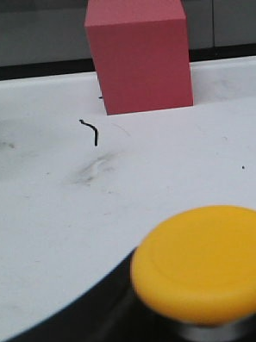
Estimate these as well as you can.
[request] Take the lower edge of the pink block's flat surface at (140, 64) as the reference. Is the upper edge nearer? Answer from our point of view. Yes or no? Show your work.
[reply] Normal (right, down, forward): [0.01, 0.63, -0.78]
Result: yes
